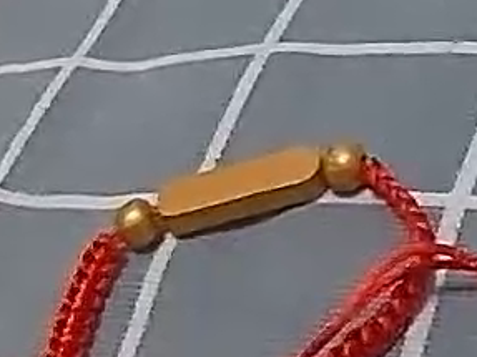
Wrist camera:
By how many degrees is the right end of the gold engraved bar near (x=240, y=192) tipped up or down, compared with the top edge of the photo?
15° up
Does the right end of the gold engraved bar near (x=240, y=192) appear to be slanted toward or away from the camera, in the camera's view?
toward
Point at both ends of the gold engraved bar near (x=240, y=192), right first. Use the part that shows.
(x=323, y=169) and (x=157, y=215)
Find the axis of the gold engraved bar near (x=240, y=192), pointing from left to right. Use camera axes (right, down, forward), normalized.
(0.94, -0.23, -0.25)
